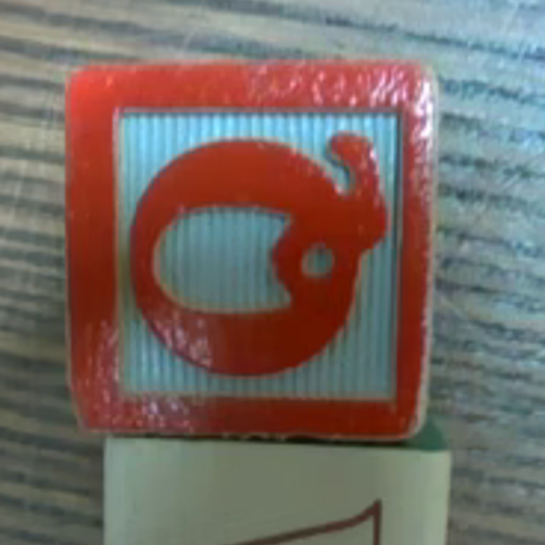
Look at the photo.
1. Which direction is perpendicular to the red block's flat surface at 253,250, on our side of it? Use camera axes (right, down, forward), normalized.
x=-0.05, y=-0.02, z=-1.00
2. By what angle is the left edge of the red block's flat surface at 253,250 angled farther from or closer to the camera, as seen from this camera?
4 deg farther from the camera
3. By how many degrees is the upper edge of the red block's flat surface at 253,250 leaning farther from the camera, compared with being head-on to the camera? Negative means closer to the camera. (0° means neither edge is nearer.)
3
